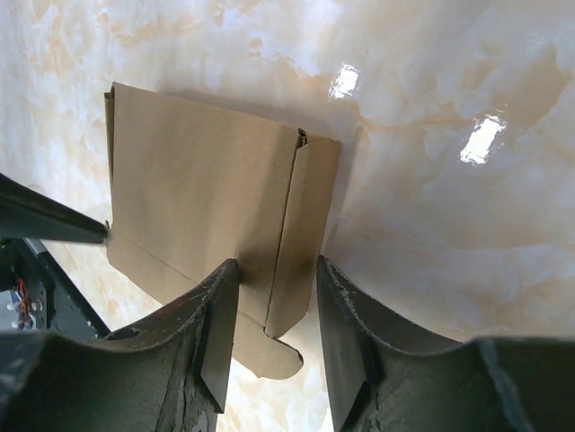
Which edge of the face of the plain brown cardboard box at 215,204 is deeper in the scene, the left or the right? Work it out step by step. Normal (right, down, forward): (-0.62, 0.19, -0.76)
Result: Left.
